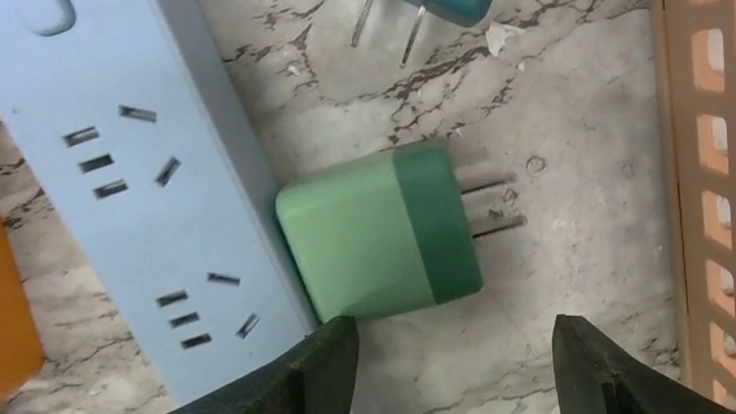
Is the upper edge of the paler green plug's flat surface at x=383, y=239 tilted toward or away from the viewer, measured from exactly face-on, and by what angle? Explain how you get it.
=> Normal (right, down, forward): [-0.10, 0.21, -0.97]
Result: 16° toward the viewer.
